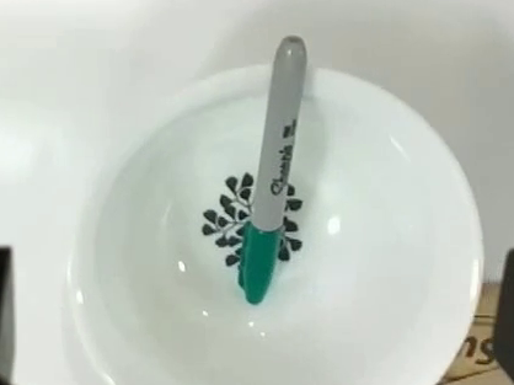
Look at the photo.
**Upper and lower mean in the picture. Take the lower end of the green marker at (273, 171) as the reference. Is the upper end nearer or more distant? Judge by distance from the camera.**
nearer

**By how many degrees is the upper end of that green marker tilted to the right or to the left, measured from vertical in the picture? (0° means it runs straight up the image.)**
right by 9 degrees

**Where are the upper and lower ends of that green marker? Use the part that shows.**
(295, 36) and (251, 304)

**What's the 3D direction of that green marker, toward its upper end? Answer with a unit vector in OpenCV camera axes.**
x=0.10, y=-0.70, z=-0.71

